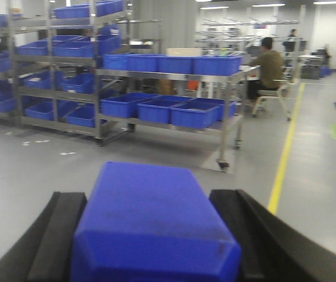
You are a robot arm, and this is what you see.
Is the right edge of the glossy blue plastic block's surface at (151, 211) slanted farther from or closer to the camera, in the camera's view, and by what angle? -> Farther from the camera by 6°
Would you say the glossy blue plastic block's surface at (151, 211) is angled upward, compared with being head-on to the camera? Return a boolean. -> True
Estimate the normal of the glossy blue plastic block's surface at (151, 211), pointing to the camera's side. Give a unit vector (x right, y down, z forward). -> [0.06, -0.96, -0.28]
